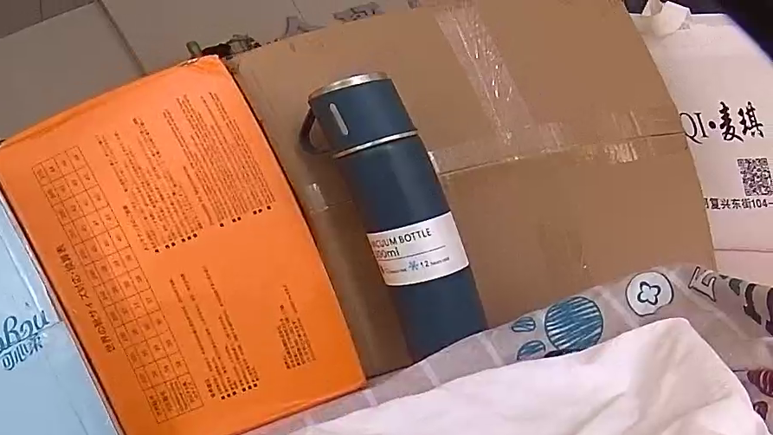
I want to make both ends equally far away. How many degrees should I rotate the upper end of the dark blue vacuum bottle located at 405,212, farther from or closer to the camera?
Turn it farther from the camera by 4 degrees

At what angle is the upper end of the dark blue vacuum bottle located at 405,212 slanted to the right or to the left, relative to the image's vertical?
Left by 21 degrees

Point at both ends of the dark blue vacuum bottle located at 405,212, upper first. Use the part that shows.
345,78 and 451,352

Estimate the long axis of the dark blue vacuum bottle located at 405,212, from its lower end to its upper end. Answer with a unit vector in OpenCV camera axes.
[-0.31, -0.95, -0.06]

